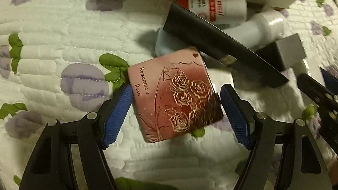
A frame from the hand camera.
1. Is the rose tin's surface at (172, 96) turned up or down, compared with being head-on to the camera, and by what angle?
up by 3°
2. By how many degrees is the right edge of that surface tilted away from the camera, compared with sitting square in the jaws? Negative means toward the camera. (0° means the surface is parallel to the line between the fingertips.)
-3
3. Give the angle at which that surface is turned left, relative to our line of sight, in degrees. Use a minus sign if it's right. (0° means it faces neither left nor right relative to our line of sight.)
3
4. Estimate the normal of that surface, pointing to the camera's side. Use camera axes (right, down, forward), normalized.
x=-0.08, y=-0.07, z=-0.99
